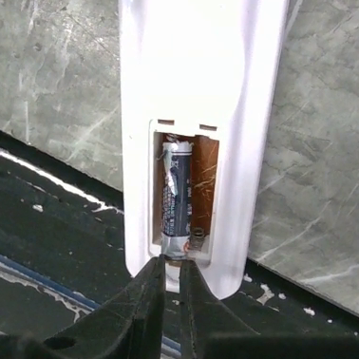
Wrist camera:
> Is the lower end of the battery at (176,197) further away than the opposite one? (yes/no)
Yes
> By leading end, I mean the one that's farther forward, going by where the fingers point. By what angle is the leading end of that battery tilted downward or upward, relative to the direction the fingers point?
Upward by 60°
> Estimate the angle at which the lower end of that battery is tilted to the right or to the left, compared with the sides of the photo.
0°
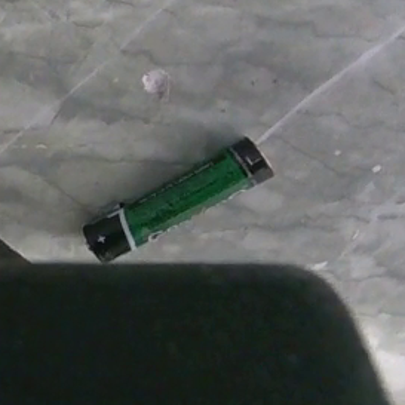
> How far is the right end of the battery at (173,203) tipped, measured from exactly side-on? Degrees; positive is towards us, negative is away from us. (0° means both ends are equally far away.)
4
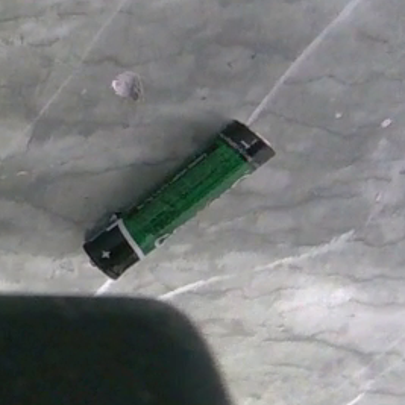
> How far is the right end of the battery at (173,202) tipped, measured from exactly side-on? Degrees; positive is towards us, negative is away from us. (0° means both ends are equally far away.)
3
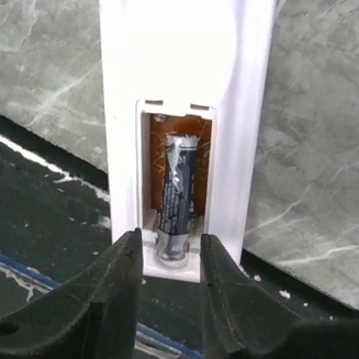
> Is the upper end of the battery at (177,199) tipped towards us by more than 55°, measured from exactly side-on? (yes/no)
No
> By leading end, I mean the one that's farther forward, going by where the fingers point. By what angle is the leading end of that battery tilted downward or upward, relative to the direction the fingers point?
Upward by 71°
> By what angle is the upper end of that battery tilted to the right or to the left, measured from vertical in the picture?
To the right by 6°
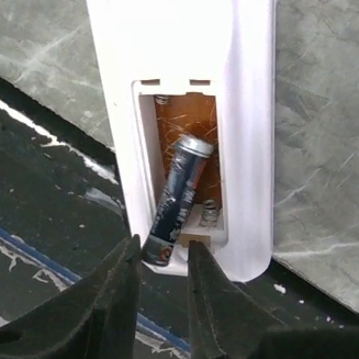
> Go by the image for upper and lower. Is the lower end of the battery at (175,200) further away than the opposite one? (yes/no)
Yes
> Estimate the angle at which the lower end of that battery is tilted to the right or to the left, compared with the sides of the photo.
To the left by 19°
